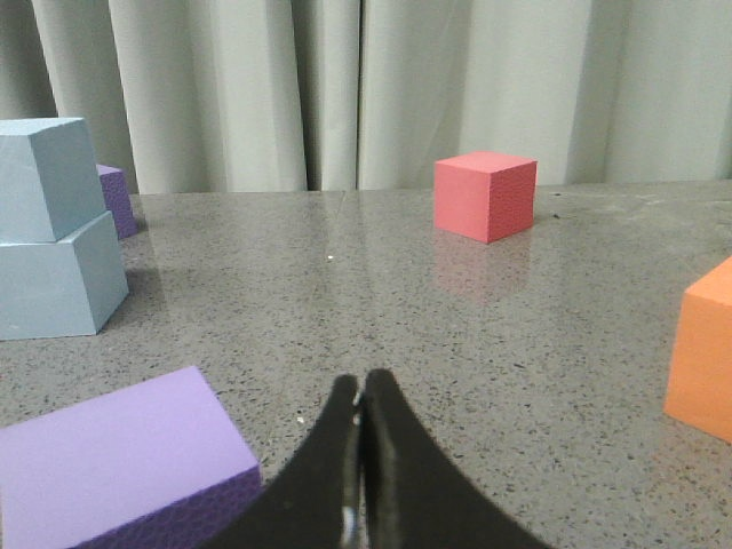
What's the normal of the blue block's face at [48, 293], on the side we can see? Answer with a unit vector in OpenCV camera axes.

[0.07, 0.39, -0.92]

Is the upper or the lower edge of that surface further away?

lower

